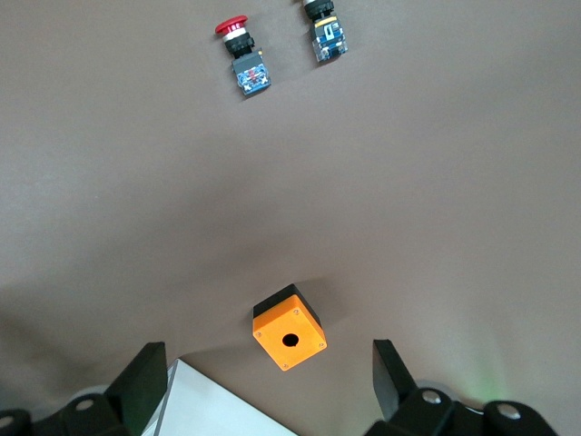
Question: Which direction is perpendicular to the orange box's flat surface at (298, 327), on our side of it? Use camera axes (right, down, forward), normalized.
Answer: (0.07, 0.32, -0.95)

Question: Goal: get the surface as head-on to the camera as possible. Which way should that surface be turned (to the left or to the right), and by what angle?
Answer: turn it to the left by 6 degrees

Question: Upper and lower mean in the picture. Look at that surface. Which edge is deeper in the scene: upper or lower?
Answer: the lower edge

